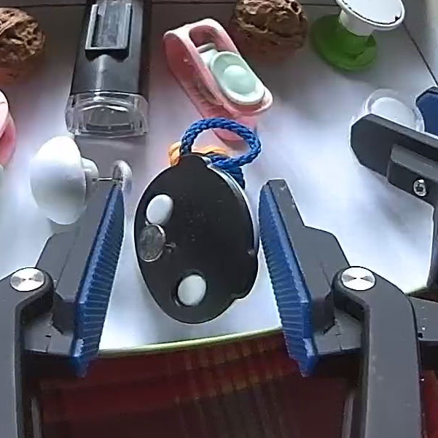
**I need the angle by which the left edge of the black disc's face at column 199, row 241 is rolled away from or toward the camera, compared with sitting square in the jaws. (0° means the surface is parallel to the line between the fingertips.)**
22° away

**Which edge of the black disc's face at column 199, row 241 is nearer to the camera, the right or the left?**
right

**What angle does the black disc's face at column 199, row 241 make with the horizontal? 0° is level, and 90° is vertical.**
36°

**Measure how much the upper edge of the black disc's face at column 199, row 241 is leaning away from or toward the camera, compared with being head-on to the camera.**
3° toward

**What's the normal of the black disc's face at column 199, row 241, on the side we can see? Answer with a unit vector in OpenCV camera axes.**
[-0.30, 0.01, -0.95]

